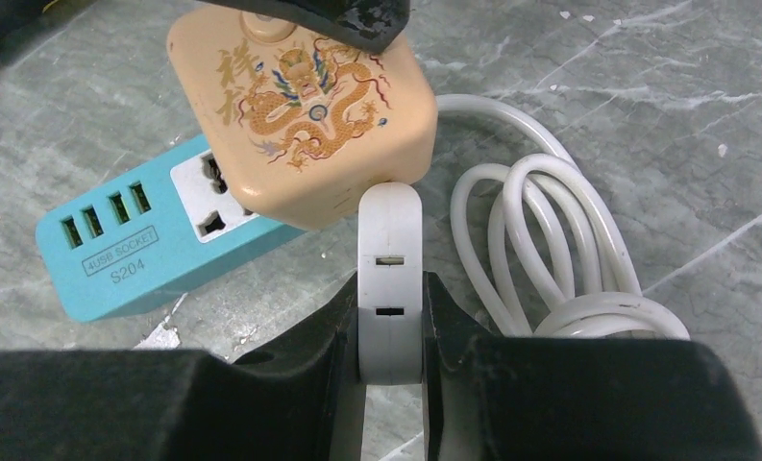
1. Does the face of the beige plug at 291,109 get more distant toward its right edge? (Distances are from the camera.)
No
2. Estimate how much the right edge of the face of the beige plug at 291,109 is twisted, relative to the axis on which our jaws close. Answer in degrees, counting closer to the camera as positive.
0
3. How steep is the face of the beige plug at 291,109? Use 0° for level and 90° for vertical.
3°
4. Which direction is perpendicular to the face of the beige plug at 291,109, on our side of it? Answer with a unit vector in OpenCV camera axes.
(-0.09, -0.06, -0.99)
